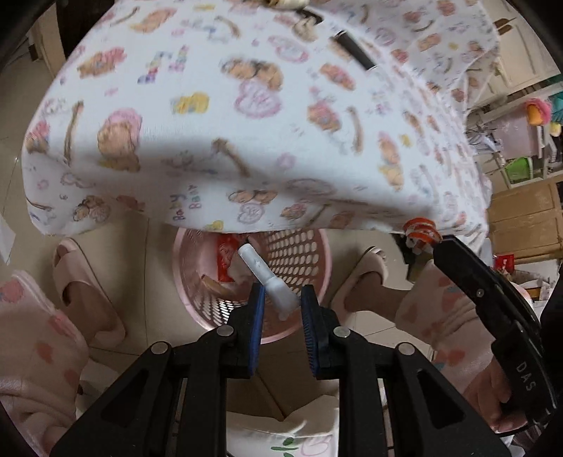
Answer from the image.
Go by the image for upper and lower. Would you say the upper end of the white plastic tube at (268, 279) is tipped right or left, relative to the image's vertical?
Left
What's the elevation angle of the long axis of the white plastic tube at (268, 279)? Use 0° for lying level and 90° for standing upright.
30°
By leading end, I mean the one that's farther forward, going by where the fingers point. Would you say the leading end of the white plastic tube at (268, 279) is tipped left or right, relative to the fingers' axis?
Left
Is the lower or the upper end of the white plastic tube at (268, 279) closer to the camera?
The lower end
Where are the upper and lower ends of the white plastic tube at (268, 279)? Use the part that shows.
(242, 245) and (294, 313)
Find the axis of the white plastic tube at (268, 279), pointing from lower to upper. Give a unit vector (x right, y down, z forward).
[-0.59, -0.69, 0.41]
